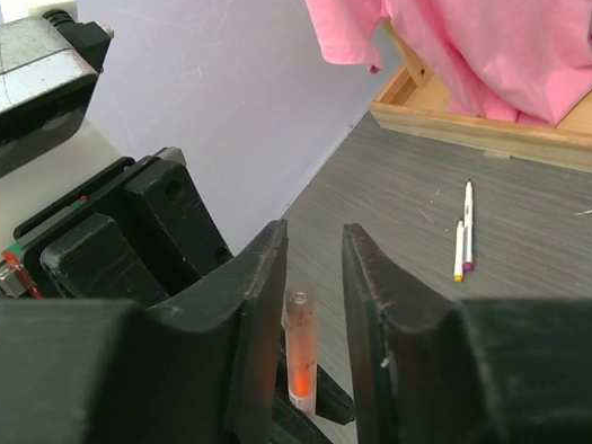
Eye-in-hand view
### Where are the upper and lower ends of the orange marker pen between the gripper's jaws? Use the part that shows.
(300, 284) and (302, 416)

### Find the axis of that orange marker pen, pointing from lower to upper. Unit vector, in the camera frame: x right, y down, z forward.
x=-0.02, y=-0.76, z=-0.65

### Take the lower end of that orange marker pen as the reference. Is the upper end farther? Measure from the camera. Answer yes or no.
no

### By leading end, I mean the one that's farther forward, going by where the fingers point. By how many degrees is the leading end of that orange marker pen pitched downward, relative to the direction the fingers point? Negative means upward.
-75

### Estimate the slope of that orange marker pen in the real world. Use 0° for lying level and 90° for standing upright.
54 degrees

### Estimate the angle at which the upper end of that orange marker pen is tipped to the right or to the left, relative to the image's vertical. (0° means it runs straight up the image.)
to the left by 1 degree

